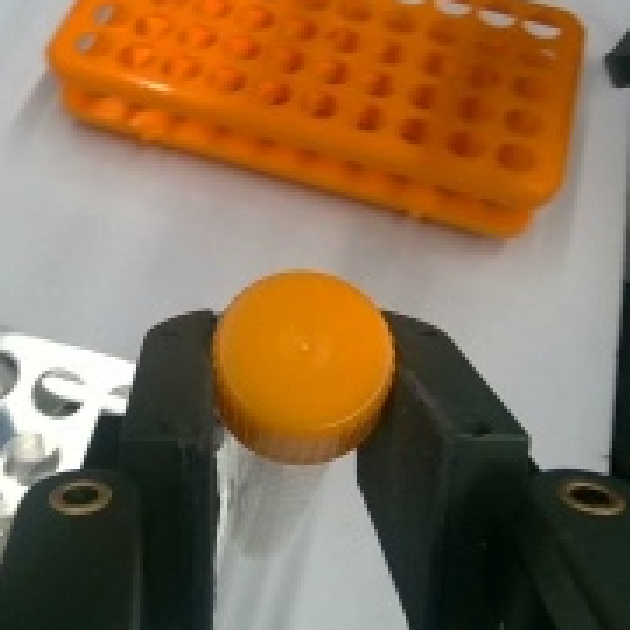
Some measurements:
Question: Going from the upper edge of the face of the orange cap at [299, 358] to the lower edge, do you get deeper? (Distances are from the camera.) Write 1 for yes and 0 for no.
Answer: 0

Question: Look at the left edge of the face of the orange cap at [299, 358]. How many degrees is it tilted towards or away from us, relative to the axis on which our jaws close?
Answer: 2 degrees away from us.

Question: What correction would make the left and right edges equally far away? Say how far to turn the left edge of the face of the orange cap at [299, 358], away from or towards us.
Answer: Turn it 4 degrees away from us.

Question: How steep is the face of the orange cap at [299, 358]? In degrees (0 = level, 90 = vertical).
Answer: 4 degrees.

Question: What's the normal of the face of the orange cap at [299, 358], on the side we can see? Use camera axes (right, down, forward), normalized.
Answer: [0.08, -0.43, -0.90]

